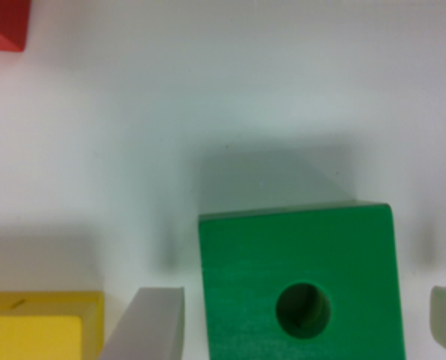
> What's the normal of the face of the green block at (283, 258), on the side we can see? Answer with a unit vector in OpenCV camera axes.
[0.04, -0.01, -1.00]
